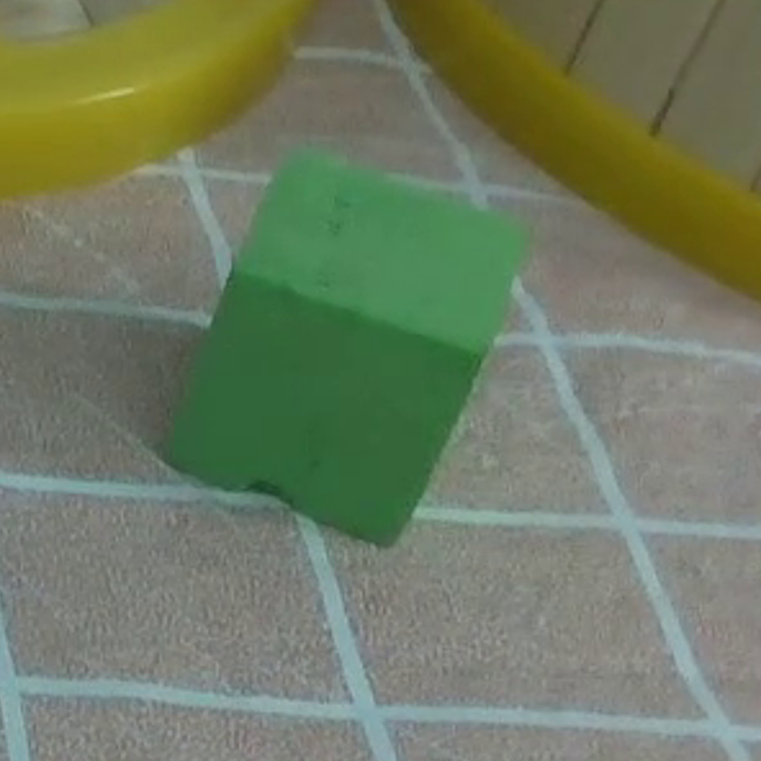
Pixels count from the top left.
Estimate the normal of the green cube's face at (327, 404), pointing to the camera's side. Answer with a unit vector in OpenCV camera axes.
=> x=-0.14, y=0.52, z=-0.84
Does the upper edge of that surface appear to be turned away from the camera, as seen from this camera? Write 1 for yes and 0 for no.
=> 0
